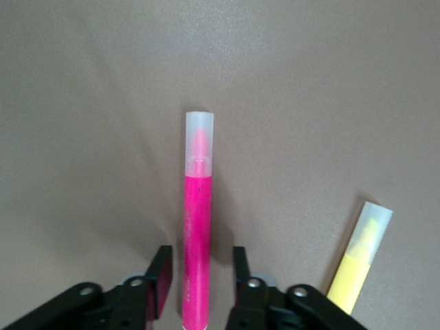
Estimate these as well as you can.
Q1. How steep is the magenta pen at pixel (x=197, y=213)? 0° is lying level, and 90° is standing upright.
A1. 2 deg

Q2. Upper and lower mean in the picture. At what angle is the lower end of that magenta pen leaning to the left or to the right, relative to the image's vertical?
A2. 1 deg to the left

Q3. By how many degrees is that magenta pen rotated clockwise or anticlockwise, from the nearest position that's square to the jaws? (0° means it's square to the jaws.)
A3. 3 deg clockwise

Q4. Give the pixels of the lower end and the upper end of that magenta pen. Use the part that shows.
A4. (x=194, y=329) and (x=199, y=111)

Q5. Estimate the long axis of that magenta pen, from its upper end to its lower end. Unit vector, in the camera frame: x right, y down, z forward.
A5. (-0.03, 1.00, 0.07)

